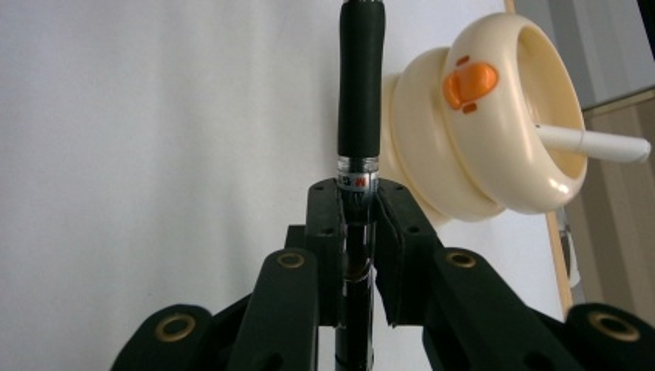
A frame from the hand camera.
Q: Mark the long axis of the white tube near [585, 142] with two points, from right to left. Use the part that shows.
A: [648, 154] and [532, 133]
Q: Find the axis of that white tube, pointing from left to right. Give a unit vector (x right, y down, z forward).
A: (0.91, 0.25, -0.33)
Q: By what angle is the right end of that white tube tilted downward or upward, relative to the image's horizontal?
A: Down by 10°.
